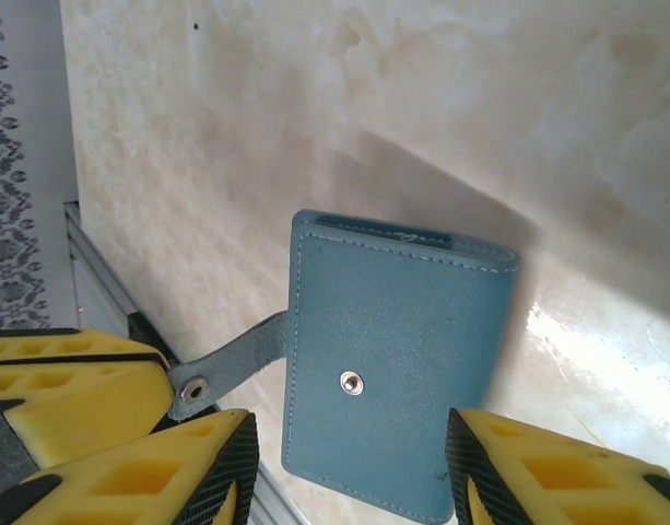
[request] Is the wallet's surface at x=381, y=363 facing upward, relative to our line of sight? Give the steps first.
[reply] Normal (right, down, forward): x=-0.40, y=0.28, z=-0.87
Result: nope
